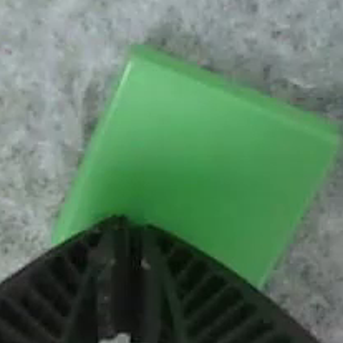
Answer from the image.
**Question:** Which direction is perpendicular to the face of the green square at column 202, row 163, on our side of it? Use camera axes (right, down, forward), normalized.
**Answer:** (0.02, 0.30, -0.95)

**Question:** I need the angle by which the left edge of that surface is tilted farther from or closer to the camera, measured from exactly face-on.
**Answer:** Closer by 4 degrees.

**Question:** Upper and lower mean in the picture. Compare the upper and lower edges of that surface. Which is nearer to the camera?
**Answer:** Upper.

